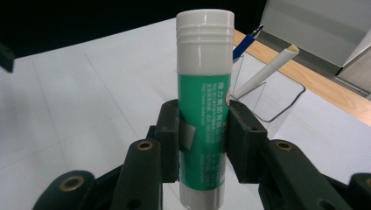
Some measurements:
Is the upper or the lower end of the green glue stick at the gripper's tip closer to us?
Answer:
Upper
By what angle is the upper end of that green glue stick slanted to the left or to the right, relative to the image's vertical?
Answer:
1 degree right
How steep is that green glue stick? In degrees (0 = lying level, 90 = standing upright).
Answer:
54 degrees
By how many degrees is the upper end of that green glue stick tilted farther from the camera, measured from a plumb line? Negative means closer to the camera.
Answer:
35
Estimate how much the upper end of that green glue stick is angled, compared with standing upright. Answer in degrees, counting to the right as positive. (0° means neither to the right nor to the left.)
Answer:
-11
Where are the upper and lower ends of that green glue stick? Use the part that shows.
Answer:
(205, 9) and (202, 209)
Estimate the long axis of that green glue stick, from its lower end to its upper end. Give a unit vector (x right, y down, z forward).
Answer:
(0.00, -0.98, -0.20)
